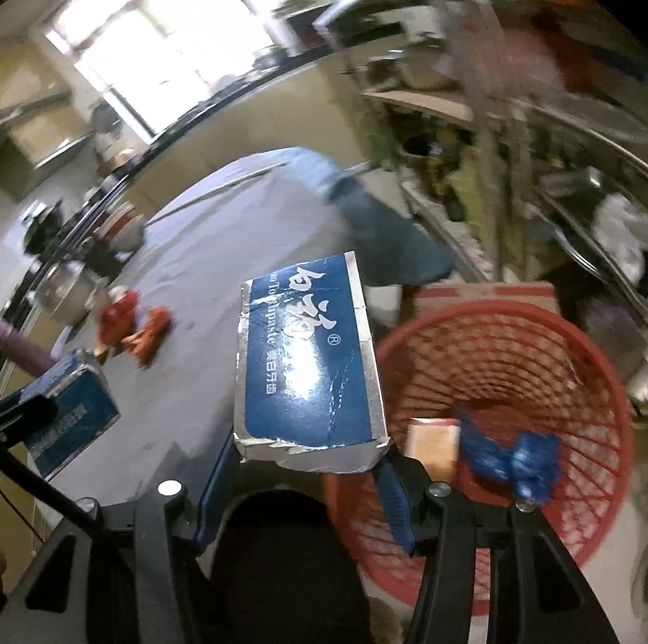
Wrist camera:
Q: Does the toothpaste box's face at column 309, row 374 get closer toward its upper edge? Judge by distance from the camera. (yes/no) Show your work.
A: Normal (right, down, forward): (-0.18, -0.55, -0.82)
Result: No
